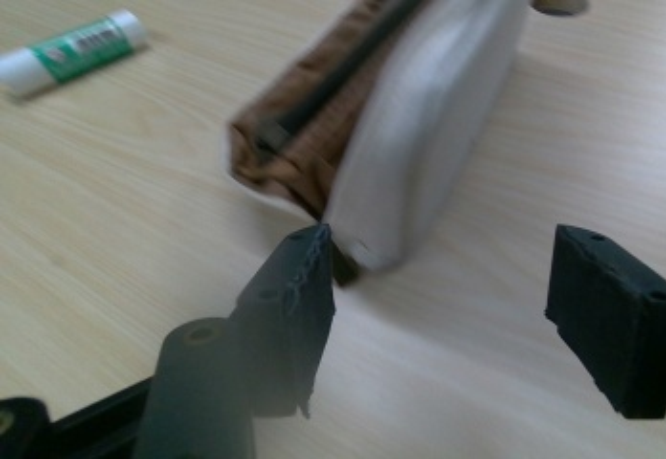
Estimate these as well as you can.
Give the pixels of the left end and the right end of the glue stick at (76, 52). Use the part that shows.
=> (3, 83) and (141, 24)
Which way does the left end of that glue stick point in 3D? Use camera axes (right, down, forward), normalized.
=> [-0.72, 0.62, -0.31]
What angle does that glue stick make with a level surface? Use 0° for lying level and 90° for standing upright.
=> 1 deg
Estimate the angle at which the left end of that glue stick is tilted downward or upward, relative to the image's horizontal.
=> down by 23 deg
